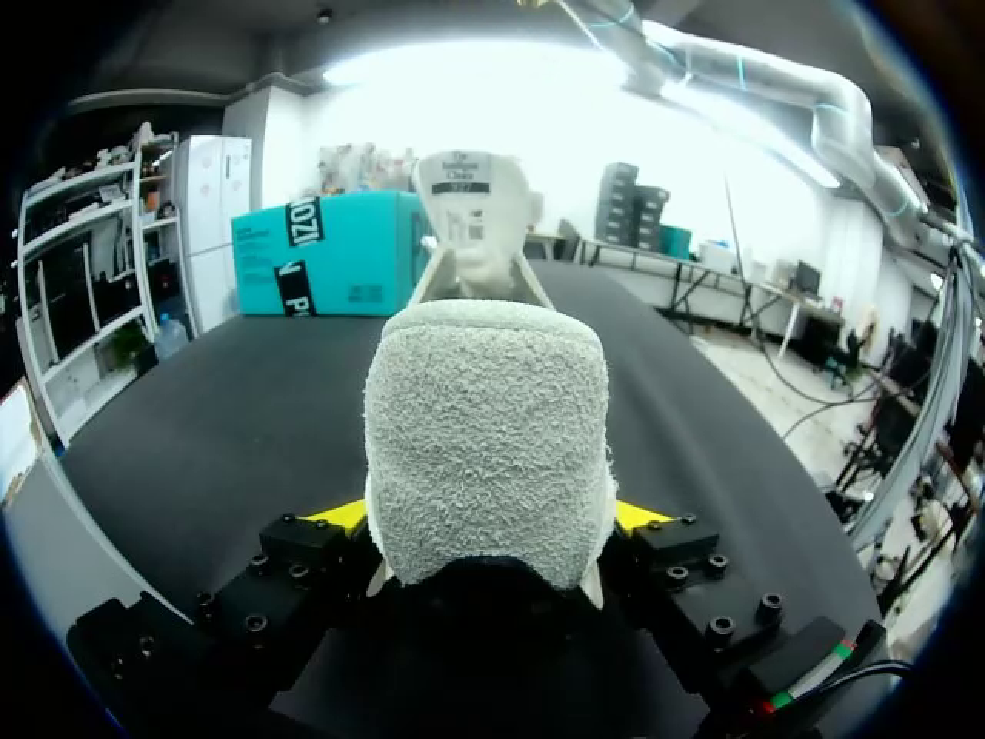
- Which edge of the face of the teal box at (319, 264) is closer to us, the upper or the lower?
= upper
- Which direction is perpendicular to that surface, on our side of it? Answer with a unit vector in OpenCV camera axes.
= (-0.06, 0.47, -0.88)
